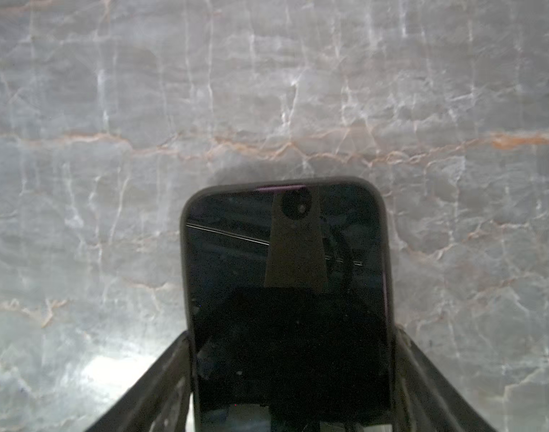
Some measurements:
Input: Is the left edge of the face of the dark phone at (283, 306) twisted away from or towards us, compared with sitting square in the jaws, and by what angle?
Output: Away by 3 deg.
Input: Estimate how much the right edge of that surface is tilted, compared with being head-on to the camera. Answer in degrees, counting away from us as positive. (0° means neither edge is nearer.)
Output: -4
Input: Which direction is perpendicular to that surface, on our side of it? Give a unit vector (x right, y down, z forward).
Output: x=-0.11, y=0.03, z=-0.99
